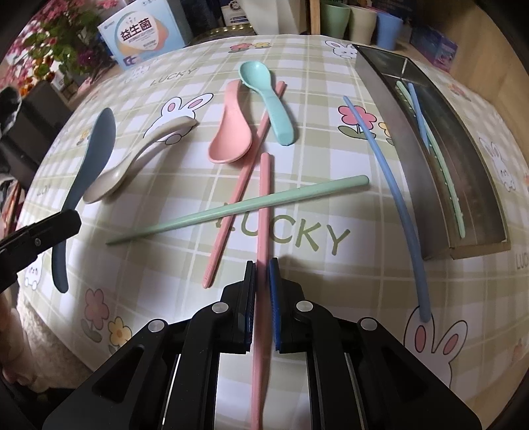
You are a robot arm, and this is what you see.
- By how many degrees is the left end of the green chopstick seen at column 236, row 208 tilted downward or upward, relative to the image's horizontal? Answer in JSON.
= {"direction": "down", "degrees": 14}
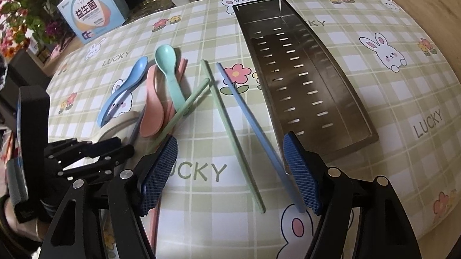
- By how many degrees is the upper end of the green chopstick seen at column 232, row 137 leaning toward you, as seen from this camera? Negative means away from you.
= -30
